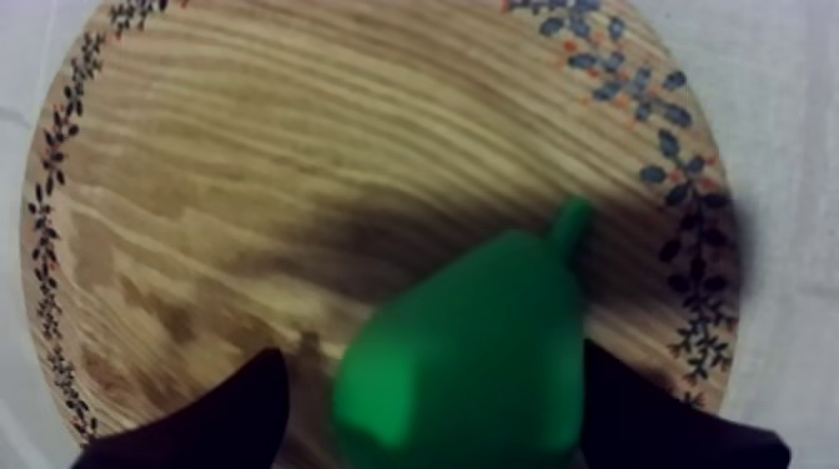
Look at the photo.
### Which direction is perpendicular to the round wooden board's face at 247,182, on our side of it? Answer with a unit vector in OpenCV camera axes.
[-0.20, 0.14, -0.97]

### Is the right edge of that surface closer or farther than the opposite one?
Closer

